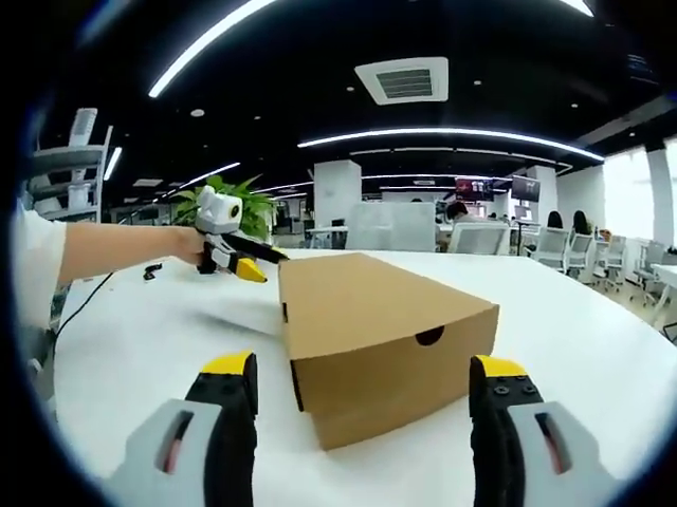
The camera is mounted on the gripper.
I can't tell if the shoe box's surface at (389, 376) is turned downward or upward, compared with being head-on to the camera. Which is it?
Downward.
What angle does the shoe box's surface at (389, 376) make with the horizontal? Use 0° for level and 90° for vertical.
90°.
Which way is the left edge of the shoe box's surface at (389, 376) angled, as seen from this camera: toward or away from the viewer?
Toward the viewer.
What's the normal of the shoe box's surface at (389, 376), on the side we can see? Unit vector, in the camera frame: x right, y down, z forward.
[0.28, 0.14, -0.95]
